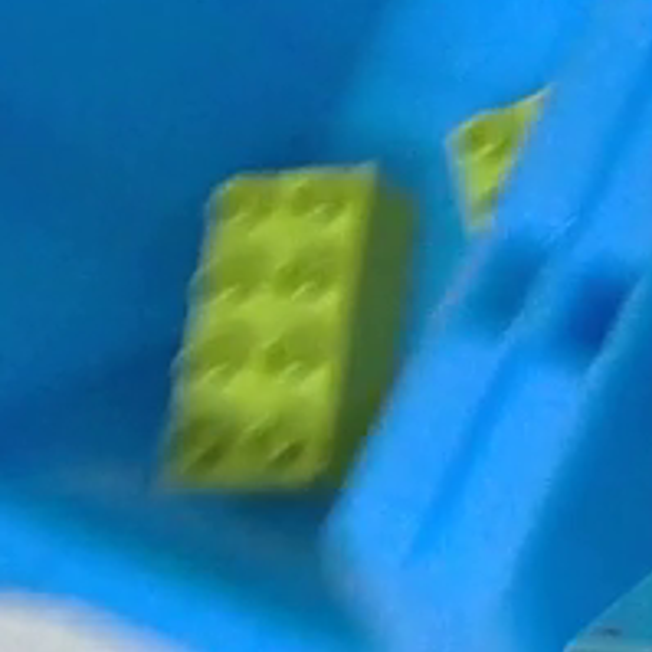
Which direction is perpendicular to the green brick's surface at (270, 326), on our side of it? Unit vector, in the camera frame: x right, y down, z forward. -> x=-0.52, y=-0.30, z=-0.80
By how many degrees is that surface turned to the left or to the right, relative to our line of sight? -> left by 35 degrees
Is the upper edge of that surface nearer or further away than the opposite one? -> further away
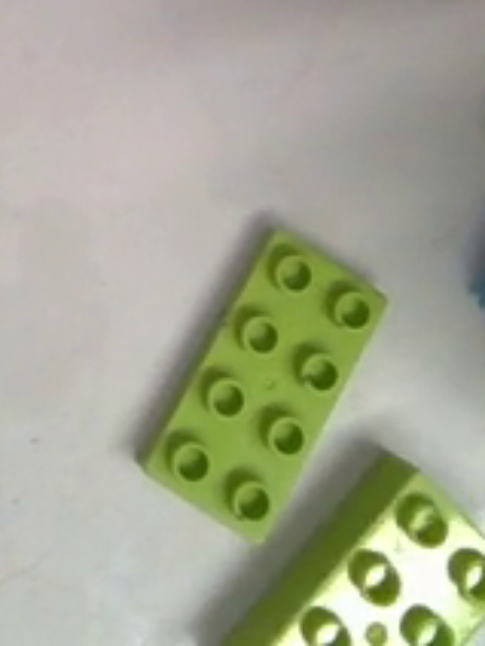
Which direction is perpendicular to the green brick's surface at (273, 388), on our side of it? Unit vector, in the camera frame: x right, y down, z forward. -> x=0.25, y=0.12, z=-0.96
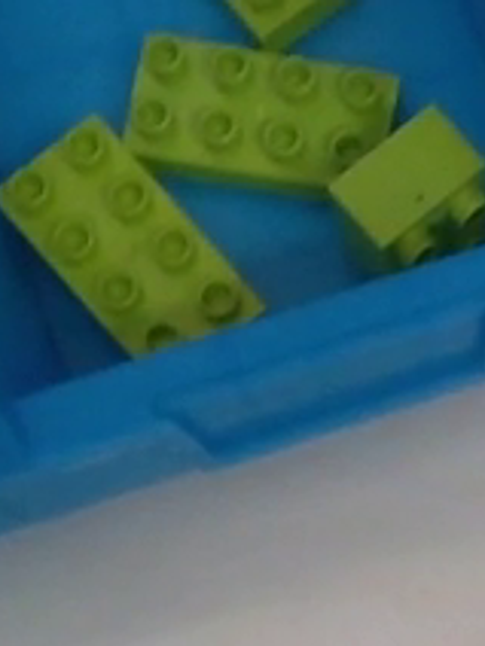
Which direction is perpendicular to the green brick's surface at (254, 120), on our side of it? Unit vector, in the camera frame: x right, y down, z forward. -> x=-0.20, y=-0.37, z=-0.91
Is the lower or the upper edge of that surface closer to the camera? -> lower
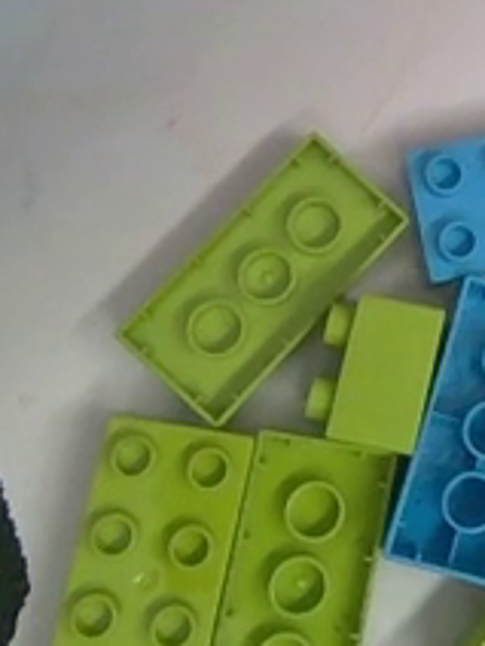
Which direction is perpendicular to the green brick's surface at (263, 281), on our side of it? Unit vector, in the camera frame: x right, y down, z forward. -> x=-0.06, y=-0.03, z=-1.00
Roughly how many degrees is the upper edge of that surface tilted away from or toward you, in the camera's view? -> away by 3 degrees
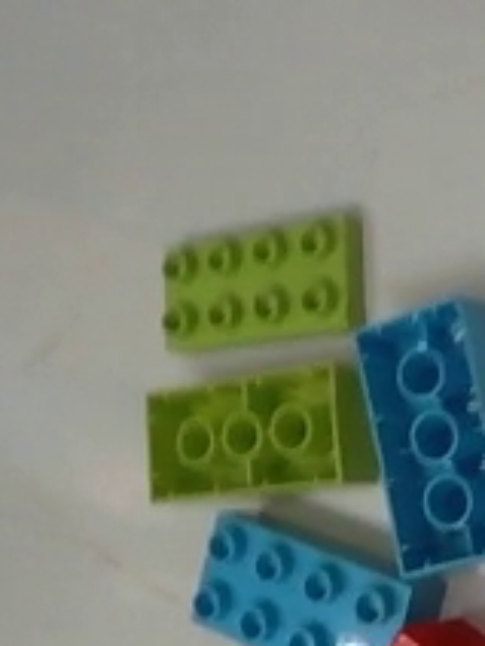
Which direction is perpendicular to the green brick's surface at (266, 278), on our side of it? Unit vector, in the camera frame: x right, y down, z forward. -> x=-0.59, y=-0.15, z=-0.79
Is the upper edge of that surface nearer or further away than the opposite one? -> further away
